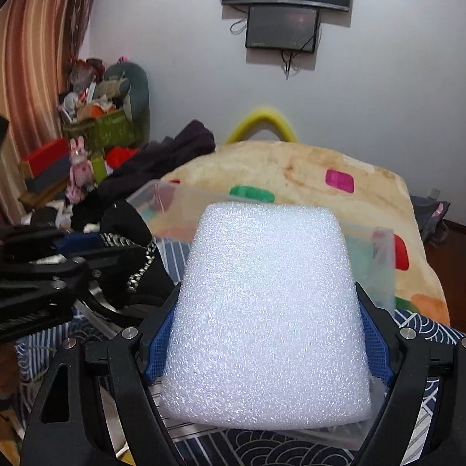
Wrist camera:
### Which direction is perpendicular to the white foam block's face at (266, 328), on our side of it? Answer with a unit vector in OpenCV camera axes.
x=-0.09, y=-0.69, z=-0.72

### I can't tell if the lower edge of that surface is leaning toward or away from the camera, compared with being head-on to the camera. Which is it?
Toward the camera.

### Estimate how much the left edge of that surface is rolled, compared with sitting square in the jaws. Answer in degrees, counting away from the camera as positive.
0

